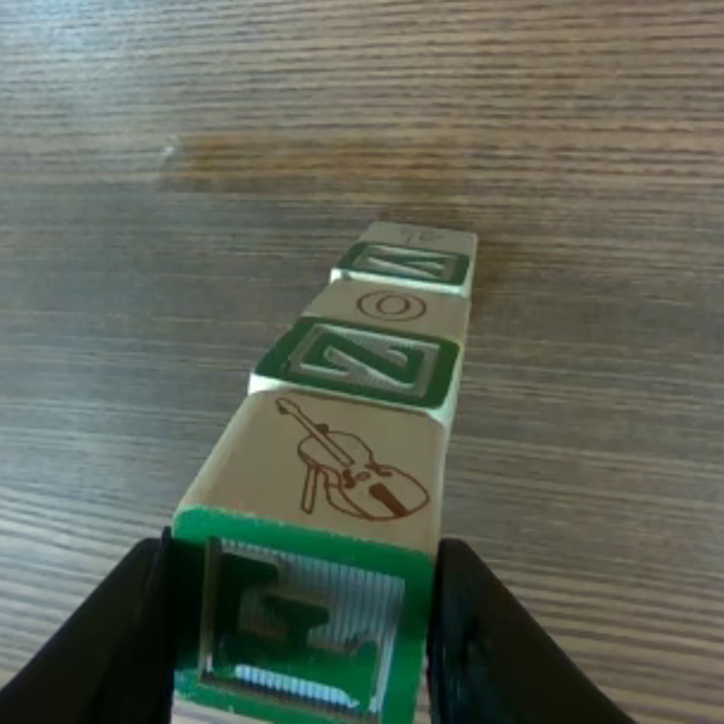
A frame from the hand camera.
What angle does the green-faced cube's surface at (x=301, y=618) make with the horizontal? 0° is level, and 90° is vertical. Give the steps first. Normal (right, down, forward): x=-0.15, y=0.23, z=-0.96
Up: x=-0.21, y=0.36, z=-0.91
Result: 9 deg
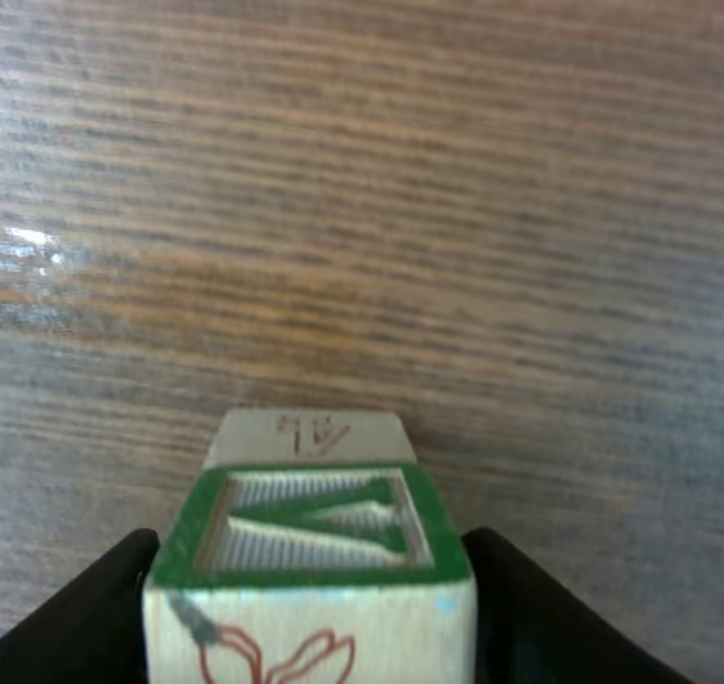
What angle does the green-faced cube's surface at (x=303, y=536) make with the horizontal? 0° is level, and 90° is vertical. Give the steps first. Normal (right, down, forward): x=0.02, y=-0.96, z=-0.29
Up: x=0.06, y=0.18, z=-0.98
Result: 83 deg
